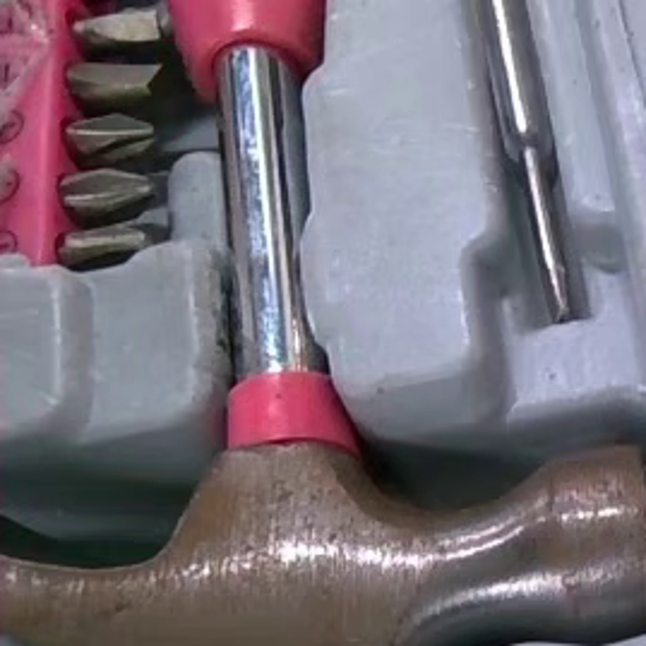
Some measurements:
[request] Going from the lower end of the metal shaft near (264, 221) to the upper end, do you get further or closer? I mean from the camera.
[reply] Further
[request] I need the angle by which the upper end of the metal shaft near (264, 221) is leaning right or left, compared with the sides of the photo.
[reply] 4 degrees left
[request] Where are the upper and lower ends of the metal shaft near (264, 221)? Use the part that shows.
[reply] (252, 47) and (274, 378)
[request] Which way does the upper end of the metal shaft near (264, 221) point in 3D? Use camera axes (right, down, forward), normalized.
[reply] (-0.02, -0.86, 0.51)
